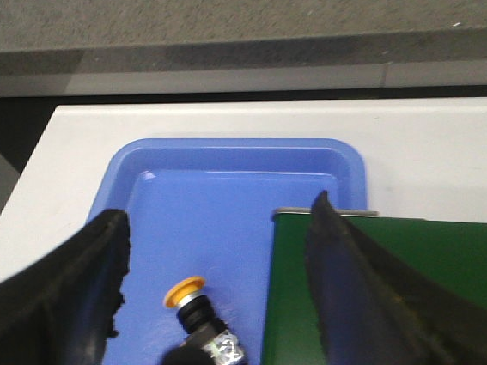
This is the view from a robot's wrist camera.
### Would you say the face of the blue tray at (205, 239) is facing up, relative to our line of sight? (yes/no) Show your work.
Normal (right, down, forward): x=-0.16, y=-0.52, z=-0.84
Result: yes

